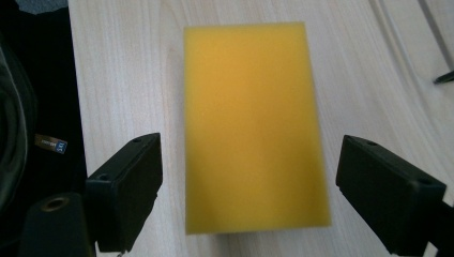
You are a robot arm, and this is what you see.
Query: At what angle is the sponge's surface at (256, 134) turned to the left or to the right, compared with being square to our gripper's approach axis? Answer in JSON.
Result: {"direction": "left", "degrees": 2}
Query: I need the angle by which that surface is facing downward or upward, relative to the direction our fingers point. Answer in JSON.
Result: {"direction": "up", "degrees": 28}
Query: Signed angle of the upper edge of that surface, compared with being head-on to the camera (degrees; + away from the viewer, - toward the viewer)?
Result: 9
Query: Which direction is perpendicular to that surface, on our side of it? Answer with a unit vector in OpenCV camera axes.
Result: (-0.02, -0.18, -0.98)
